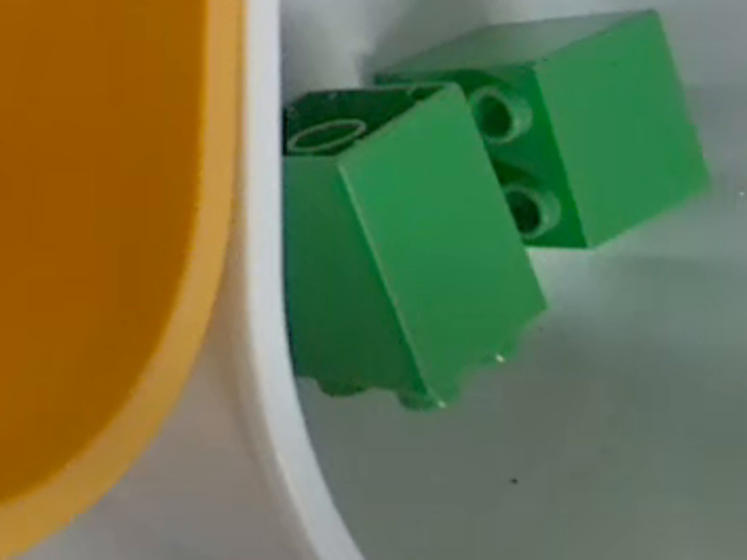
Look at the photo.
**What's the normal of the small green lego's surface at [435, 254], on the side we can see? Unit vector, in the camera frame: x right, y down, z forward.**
(0.75, 0.01, -0.66)

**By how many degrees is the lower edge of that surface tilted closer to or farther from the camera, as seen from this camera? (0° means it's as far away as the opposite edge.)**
0°

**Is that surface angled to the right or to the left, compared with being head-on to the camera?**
Right

